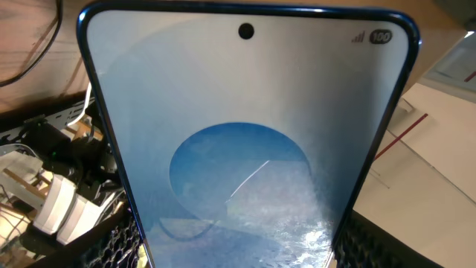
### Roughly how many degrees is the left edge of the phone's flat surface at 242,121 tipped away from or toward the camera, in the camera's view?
1° away.

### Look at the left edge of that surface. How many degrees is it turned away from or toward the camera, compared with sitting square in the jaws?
2° away.

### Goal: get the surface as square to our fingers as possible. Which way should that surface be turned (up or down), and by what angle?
Turn it 1° up.

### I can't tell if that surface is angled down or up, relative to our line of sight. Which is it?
Down.

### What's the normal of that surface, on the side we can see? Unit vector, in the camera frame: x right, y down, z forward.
x=-0.04, y=0.45, z=-0.89

